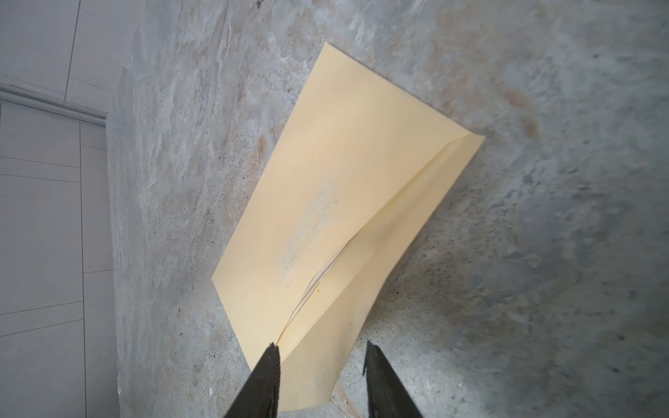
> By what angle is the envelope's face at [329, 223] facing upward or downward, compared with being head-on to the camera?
Up by 2°
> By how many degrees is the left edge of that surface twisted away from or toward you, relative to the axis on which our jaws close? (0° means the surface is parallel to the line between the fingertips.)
Away by 39°
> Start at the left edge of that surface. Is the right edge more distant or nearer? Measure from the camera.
Nearer
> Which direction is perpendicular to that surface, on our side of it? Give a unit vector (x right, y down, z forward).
(-0.59, -0.08, -0.81)
